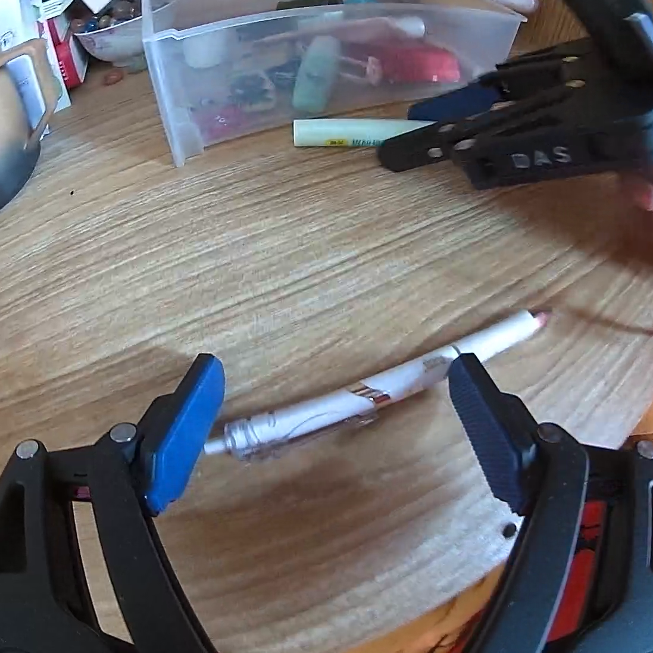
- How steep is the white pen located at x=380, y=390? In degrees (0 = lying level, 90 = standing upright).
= 1°
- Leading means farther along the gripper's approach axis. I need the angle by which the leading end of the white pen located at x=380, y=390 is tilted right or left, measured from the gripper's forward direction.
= 70° right
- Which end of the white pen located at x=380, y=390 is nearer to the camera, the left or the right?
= the left end
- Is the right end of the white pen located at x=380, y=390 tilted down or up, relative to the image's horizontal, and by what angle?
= 22° up
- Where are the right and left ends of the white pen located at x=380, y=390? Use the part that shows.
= x=547, y=308 and x=204, y=450
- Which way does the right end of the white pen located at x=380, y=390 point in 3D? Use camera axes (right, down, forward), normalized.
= x=0.93, y=-0.32, z=0.20
